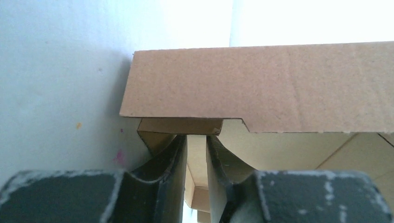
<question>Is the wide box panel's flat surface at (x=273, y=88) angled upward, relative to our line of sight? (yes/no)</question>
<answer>yes</answer>
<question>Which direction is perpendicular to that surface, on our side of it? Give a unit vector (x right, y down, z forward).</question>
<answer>x=-0.05, y=-0.37, z=-0.93</answer>
